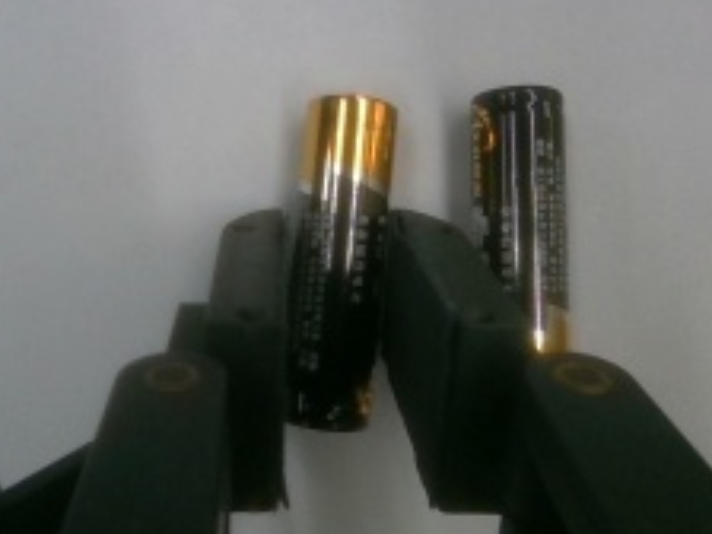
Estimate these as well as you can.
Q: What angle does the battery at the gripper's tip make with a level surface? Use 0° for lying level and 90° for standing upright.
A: 1°.
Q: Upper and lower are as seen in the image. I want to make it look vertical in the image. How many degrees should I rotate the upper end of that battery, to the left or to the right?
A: Turn it 3° left.
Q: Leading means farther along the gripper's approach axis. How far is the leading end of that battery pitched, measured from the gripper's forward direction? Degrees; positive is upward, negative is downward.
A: 69
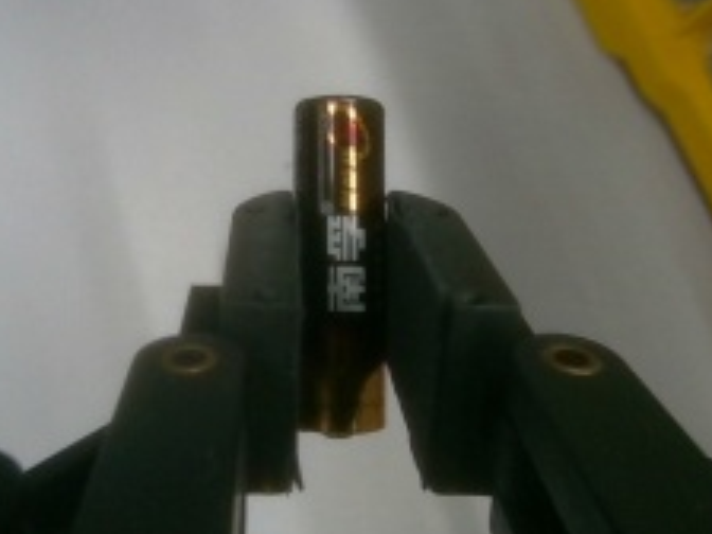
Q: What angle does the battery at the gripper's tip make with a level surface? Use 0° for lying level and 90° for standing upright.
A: 27°.
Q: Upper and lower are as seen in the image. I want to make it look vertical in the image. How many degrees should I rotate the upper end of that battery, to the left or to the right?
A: 0°.
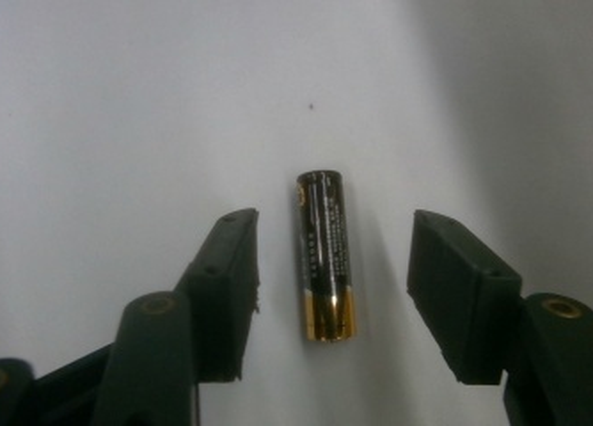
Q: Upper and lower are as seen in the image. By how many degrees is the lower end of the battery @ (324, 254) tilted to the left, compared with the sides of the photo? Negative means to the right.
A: -5
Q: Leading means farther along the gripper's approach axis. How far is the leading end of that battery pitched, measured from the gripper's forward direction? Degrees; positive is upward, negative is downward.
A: 62
